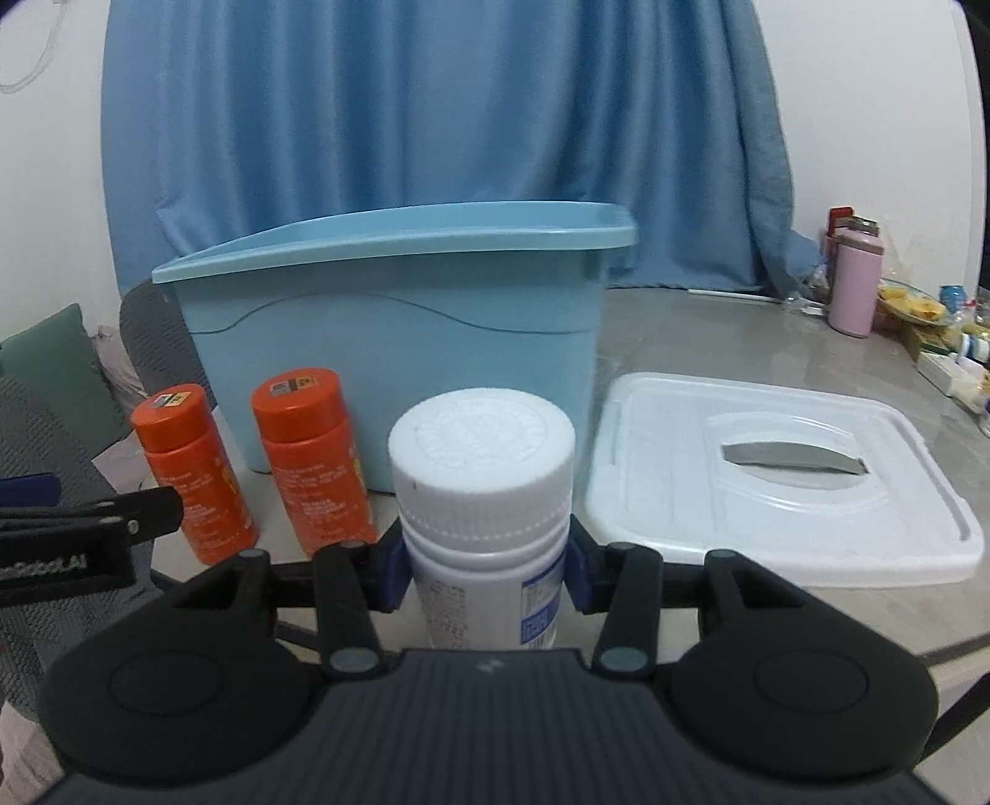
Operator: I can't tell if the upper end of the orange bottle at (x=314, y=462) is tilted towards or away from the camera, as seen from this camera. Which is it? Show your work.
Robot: Ends: upper (x=289, y=371); lower (x=344, y=552)
Axis, lower to upper (right, down, forward): [-0.06, -0.90, -0.43]
Result: towards
